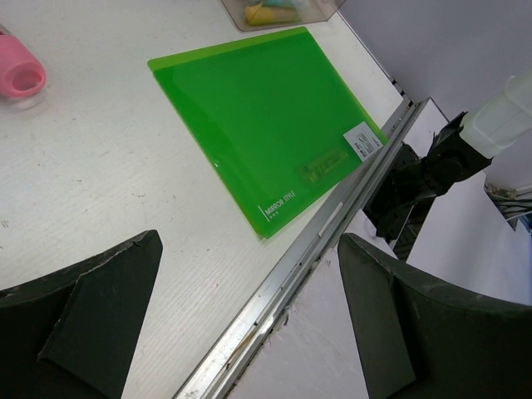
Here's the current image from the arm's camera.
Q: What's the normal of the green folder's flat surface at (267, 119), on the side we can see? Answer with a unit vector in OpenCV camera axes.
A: (0.50, -0.34, -0.80)
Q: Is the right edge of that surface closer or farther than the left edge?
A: Farther.
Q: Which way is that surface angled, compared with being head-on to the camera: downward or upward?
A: Upward.
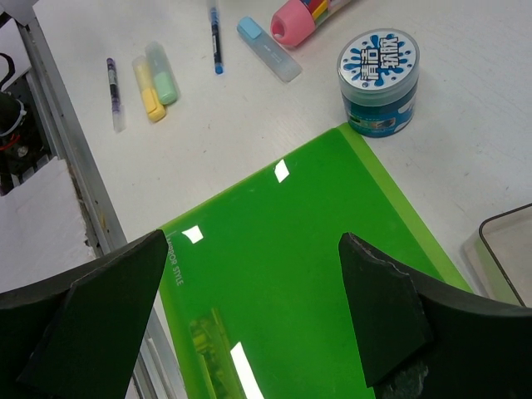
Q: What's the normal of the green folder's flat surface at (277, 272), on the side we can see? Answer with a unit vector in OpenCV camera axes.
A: (-0.32, -0.35, -0.88)
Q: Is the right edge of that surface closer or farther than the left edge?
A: Closer.
